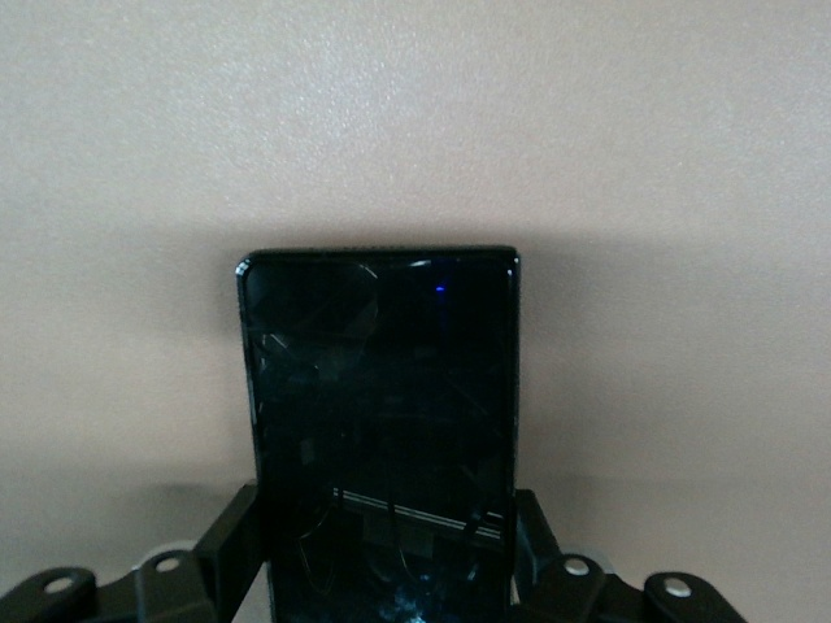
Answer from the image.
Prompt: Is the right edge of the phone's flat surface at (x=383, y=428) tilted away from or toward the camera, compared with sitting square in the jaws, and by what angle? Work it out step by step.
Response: Normal (right, down, forward): x=-0.11, y=0.20, z=-0.97
Line between the fingertips: x=1.00, y=-0.02, z=-0.01
Result: 6 degrees toward the camera

